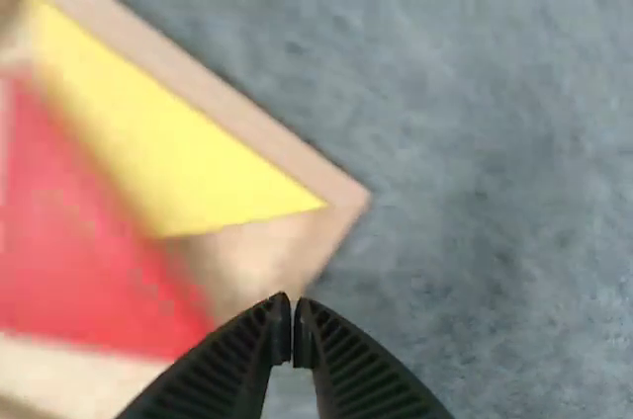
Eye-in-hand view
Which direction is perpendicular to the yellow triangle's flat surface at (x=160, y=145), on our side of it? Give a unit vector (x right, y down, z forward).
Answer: x=0.21, y=0.12, z=-0.97
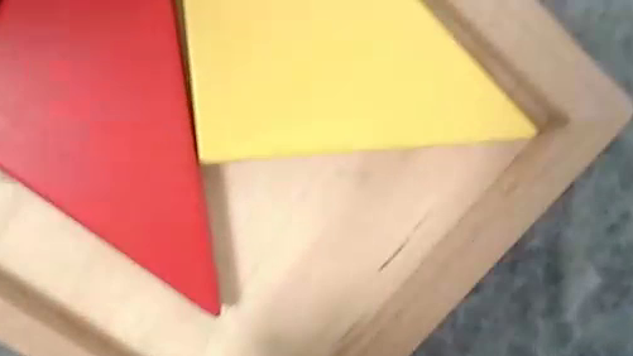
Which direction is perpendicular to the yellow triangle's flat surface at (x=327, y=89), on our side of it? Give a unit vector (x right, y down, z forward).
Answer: x=0.15, y=0.14, z=-0.98
